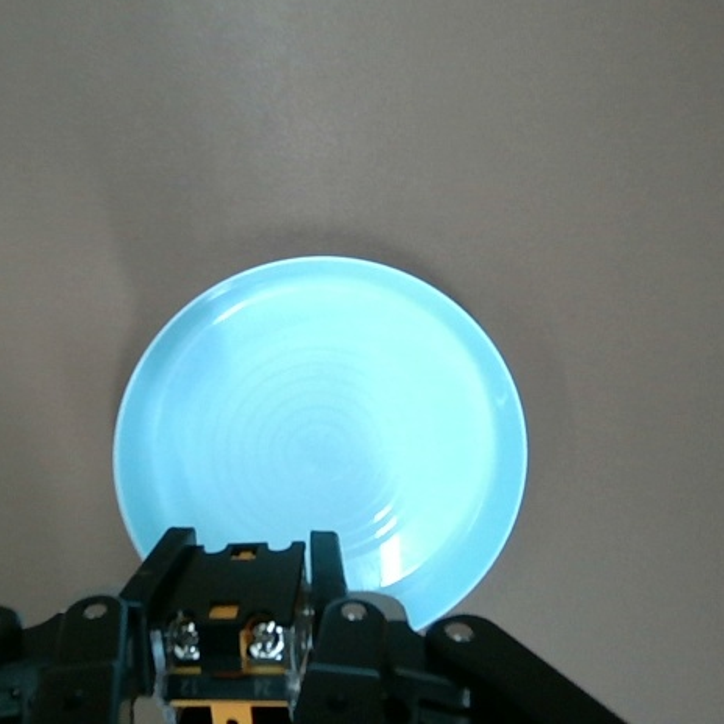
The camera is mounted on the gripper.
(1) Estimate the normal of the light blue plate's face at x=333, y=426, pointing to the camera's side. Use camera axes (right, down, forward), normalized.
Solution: x=0.13, y=0.17, z=-0.98
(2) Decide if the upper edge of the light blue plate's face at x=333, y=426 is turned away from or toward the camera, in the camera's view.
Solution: Toward the camera
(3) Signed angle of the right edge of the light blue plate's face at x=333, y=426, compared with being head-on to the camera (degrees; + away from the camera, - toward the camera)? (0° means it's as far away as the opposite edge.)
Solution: 5
